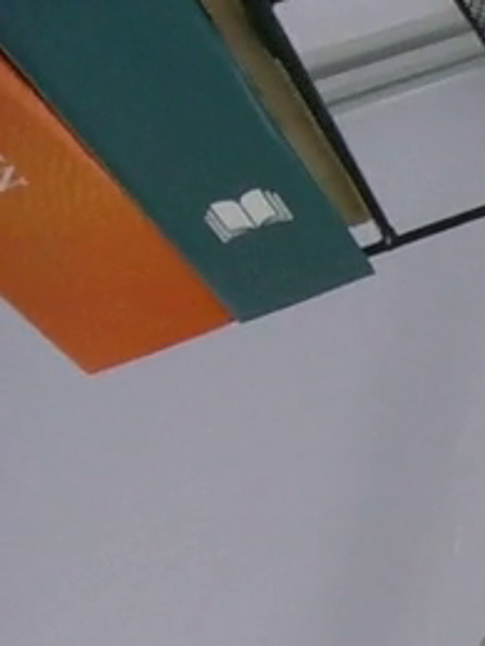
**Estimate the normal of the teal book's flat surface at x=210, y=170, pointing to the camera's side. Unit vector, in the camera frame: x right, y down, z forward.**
x=0.17, y=0.59, z=-0.79

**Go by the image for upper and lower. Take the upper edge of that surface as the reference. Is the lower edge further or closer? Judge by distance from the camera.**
further

